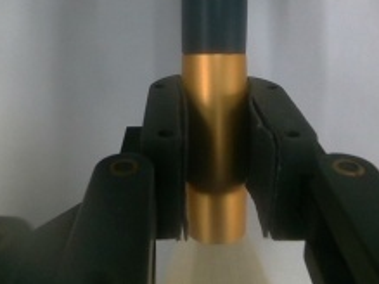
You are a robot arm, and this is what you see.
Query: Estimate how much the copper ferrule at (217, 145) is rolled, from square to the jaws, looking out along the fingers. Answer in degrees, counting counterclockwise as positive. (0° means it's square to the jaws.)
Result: 0
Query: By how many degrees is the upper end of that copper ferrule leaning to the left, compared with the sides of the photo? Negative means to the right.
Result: -1
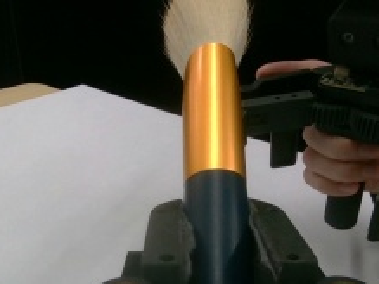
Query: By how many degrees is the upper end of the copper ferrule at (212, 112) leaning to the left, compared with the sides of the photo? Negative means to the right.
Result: 1
